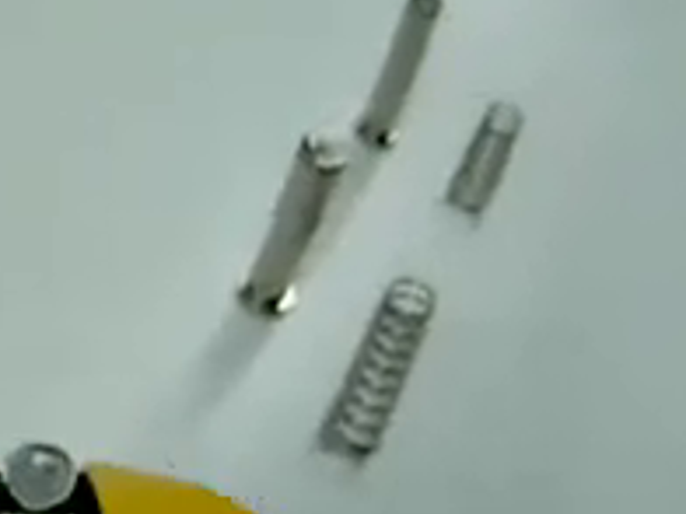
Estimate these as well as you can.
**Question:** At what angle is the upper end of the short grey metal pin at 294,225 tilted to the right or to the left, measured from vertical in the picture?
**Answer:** right by 22 degrees

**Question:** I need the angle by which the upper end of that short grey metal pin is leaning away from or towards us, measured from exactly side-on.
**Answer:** towards by 48 degrees

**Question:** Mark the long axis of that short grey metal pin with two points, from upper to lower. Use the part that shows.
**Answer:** 327,139 and 258,311

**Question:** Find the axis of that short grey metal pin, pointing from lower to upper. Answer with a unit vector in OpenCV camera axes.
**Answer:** [0.30, -0.60, -0.74]

